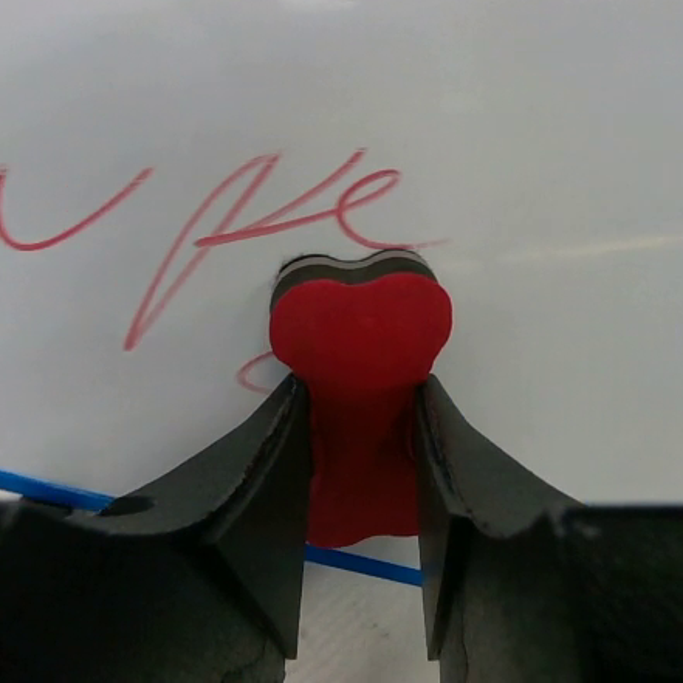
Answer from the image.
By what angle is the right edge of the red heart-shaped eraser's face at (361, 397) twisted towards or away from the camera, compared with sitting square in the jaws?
3 degrees away.
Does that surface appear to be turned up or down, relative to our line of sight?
Down.
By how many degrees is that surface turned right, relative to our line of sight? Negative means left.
0
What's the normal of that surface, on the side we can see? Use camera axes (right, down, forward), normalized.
x=-0.03, y=0.41, z=-0.91
